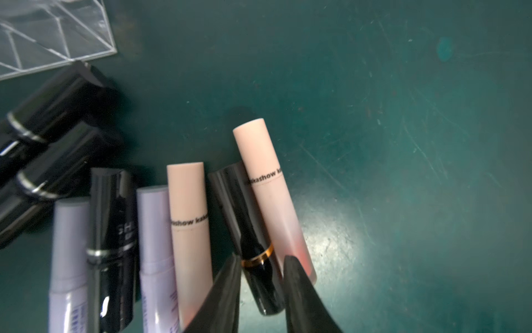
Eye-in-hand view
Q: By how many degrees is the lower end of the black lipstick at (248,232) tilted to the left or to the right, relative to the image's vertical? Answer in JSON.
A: {"direction": "right", "degrees": 19}
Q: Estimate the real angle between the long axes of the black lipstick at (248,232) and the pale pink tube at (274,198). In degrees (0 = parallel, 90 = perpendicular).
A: 1 degree.
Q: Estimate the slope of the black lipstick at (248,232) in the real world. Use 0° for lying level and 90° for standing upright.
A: 7 degrees.
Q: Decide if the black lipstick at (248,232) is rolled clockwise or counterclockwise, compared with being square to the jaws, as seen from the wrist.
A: CCW.
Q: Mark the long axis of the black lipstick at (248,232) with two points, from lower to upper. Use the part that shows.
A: (277,313) and (225,166)
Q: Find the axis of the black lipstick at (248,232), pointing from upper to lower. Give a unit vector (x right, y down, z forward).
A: [0.36, 0.93, -0.02]
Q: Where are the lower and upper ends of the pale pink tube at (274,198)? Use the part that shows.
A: (306,286) and (246,122)
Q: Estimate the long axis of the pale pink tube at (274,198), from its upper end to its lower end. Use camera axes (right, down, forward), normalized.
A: [0.36, 0.93, 0.00]
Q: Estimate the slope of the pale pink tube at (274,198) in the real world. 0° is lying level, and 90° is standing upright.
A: 6 degrees.
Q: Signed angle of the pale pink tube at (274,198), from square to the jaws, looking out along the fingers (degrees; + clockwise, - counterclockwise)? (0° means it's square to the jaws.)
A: -24
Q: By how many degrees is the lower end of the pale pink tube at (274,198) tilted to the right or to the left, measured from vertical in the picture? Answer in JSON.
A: {"direction": "right", "degrees": 20}
